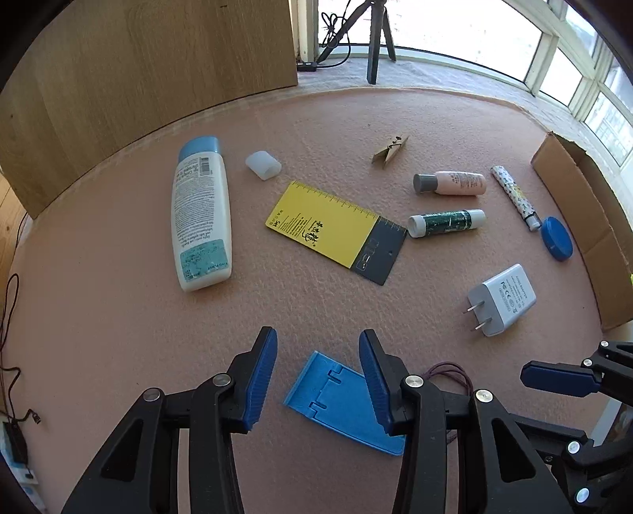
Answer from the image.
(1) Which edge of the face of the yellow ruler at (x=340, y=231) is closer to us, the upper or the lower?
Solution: lower
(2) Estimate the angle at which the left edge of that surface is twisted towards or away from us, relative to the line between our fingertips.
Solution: away by 1°
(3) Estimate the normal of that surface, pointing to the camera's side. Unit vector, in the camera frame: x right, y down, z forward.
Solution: (0.00, -0.46, -0.89)
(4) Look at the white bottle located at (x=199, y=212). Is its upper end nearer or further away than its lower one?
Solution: further away
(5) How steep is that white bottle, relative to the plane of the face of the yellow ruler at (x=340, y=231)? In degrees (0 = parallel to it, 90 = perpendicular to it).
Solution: 5°
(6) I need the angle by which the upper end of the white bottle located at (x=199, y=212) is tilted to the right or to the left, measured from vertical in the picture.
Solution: left by 2°
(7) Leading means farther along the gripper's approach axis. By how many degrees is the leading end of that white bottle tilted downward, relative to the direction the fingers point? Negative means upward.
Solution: -55
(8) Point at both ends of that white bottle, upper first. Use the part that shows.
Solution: (x=200, y=136) and (x=206, y=289)
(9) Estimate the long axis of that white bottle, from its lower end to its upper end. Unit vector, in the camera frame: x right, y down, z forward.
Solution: (-0.29, -0.89, 0.37)
